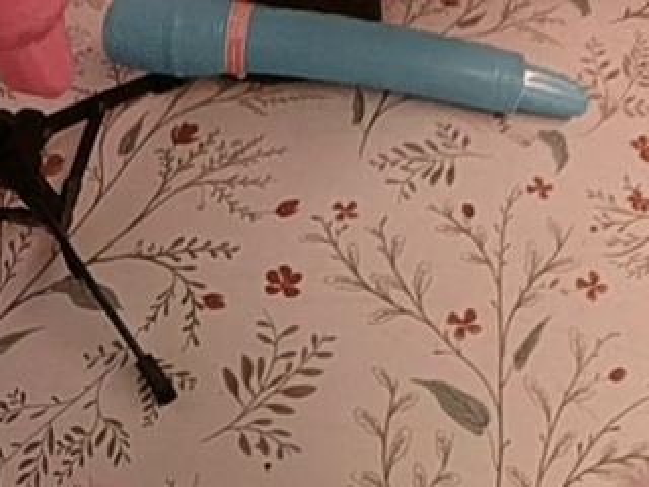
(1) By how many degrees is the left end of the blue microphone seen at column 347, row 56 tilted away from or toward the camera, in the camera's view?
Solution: 2° toward the camera
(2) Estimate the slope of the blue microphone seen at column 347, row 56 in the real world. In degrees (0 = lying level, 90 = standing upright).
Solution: 8°
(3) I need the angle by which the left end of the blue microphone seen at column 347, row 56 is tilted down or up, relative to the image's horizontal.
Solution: 7° up
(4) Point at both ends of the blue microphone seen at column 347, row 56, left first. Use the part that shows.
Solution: column 103, row 45 and column 588, row 100
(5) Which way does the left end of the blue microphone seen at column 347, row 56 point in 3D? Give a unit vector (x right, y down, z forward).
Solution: x=-0.99, y=-0.11, z=-0.02
